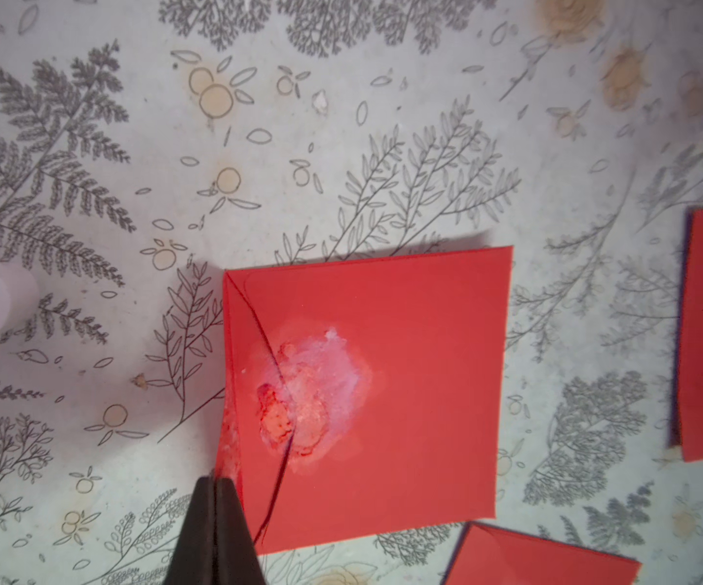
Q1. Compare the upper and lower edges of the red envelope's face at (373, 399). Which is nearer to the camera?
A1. Upper.

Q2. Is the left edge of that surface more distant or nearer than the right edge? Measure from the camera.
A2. Nearer.

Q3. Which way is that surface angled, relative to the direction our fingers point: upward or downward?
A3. Up.

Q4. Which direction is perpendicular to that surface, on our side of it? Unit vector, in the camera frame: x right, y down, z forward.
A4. x=0.48, y=0.13, z=-0.87

